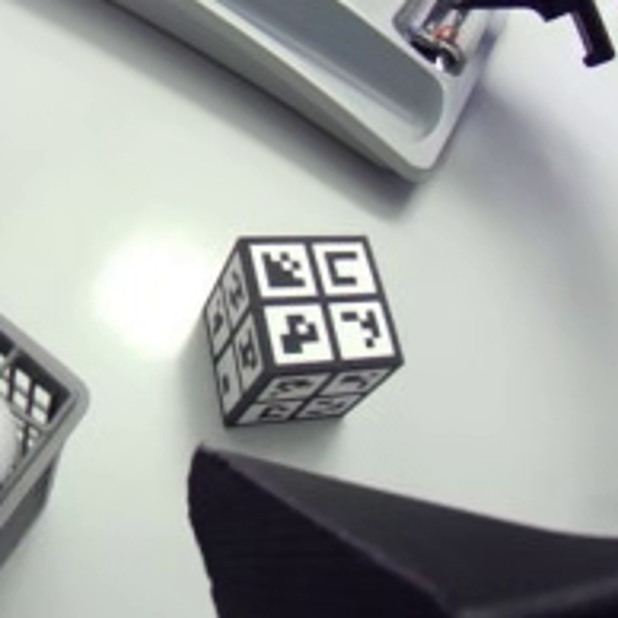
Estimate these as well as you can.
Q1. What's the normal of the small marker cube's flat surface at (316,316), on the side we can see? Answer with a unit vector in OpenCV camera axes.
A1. [0.36, -0.46, -0.81]

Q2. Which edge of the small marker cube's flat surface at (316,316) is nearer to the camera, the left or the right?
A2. the left edge

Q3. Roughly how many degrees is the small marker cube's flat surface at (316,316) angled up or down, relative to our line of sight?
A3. up by 29 degrees

